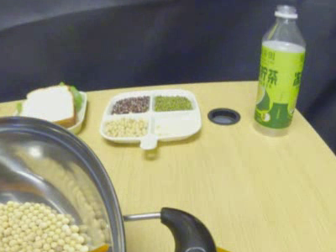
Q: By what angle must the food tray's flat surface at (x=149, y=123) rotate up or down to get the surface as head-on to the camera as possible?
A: Turn it down by 56°
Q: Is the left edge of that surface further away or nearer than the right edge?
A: Further away
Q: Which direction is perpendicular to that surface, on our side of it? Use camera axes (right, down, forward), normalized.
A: (-0.07, -0.82, -0.57)
